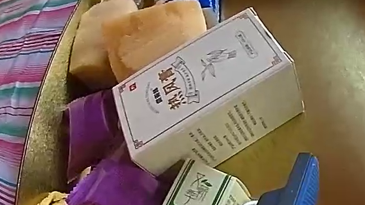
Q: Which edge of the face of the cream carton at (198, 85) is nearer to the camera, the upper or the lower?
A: The lower edge.
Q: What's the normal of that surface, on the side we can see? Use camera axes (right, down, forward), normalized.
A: x=-0.40, y=-0.52, z=-0.76
